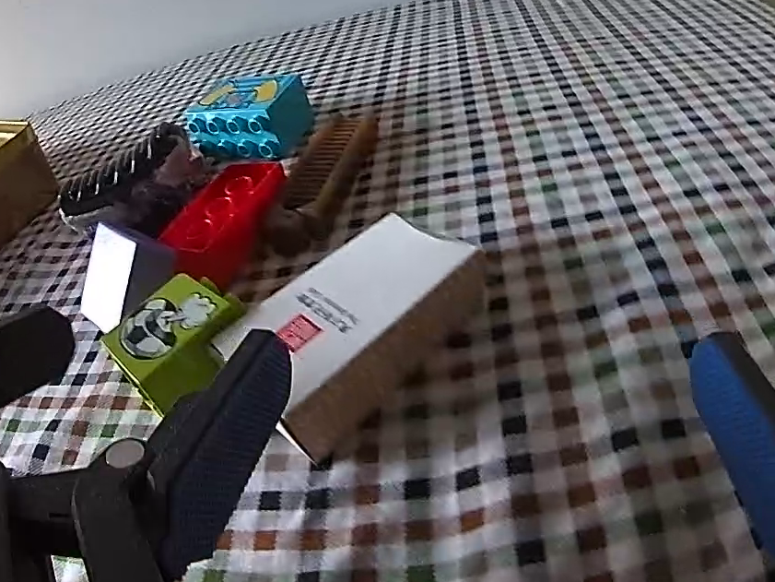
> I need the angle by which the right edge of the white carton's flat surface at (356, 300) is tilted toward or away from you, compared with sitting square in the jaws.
6° toward.
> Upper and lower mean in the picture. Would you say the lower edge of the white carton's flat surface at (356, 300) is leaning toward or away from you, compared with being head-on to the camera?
Toward.
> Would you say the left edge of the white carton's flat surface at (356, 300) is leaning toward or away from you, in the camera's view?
Away.
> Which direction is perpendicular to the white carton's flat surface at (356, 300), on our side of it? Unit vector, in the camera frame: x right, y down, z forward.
x=-0.21, y=-0.72, z=-0.66
